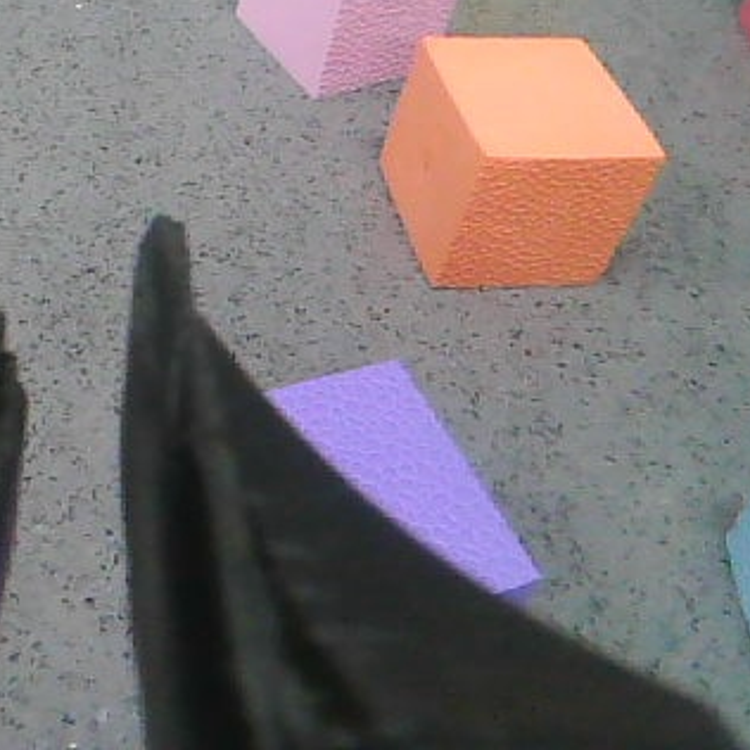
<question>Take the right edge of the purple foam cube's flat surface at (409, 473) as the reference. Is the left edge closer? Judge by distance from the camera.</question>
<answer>Yes</answer>
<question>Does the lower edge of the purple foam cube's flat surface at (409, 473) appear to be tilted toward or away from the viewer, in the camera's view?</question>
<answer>Toward the viewer</answer>
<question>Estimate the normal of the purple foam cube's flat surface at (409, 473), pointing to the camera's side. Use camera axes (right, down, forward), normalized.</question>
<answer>x=0.25, y=-0.61, z=-0.75</answer>
